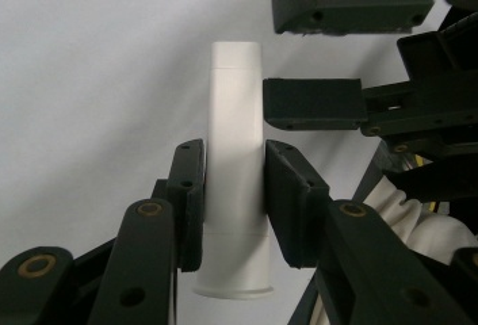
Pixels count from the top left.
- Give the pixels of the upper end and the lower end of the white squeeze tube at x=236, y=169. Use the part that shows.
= x=235, y=42 and x=236, y=298
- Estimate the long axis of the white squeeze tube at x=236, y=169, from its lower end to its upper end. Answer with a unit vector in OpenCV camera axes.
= (-0.01, -0.99, 0.15)
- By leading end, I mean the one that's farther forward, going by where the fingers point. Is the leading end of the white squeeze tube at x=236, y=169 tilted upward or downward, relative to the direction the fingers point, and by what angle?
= up by 63°
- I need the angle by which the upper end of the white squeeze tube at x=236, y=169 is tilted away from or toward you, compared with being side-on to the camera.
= away by 9°
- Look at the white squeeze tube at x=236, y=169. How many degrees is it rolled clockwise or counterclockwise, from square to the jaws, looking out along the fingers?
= 0°
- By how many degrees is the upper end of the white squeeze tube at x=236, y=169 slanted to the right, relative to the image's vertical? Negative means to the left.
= 0
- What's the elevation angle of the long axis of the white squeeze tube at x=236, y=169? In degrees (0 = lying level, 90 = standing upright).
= 0°
